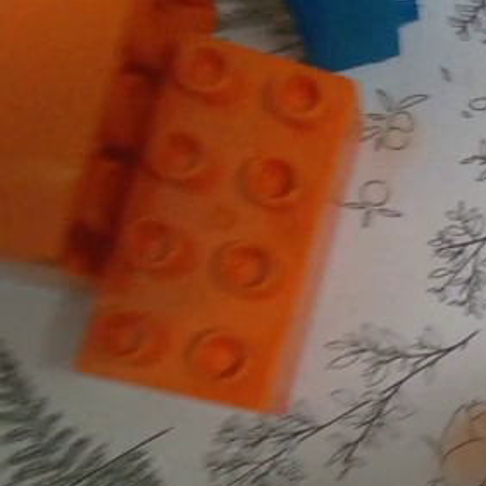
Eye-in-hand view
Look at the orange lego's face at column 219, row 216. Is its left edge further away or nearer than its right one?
further away
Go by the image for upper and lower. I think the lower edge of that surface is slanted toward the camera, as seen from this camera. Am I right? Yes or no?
yes
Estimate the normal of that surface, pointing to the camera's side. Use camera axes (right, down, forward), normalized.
x=-0.19, y=-0.24, z=-0.95
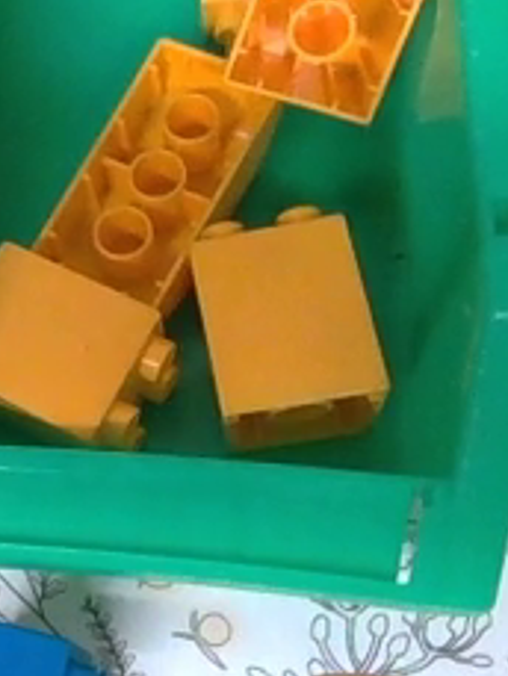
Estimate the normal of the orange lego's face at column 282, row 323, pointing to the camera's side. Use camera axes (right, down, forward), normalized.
x=-0.02, y=-0.32, z=-0.95
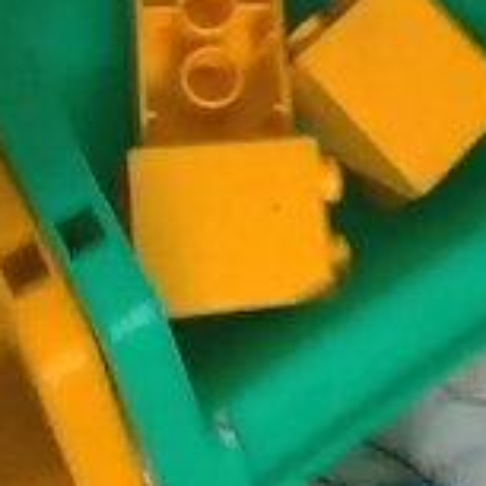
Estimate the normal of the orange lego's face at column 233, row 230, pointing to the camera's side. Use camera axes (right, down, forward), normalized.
x=0.17, y=-0.13, z=-0.98
